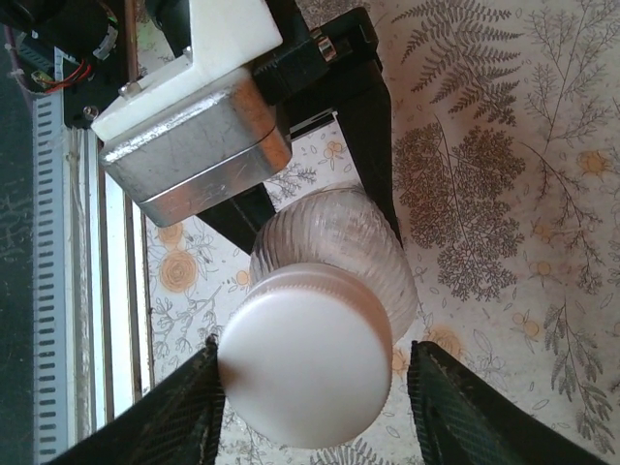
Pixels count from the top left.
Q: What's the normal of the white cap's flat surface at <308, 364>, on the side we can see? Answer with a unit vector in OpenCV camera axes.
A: [-0.14, 0.16, -0.98]
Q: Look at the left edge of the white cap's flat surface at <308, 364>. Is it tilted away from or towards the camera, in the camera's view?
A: away
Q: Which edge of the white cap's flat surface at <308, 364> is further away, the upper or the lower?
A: lower
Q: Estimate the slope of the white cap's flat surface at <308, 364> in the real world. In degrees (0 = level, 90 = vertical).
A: 18°
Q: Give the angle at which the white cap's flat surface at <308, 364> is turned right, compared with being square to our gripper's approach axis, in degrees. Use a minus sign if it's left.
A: -8
